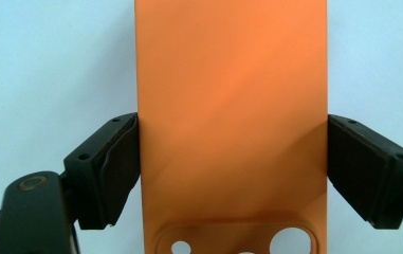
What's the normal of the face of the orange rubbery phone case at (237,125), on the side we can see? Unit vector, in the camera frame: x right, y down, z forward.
x=-0.04, y=0.05, z=-1.00
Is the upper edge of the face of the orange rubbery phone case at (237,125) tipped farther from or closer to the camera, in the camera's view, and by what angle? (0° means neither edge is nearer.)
2° closer
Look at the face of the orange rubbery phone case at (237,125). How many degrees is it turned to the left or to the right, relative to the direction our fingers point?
1° right
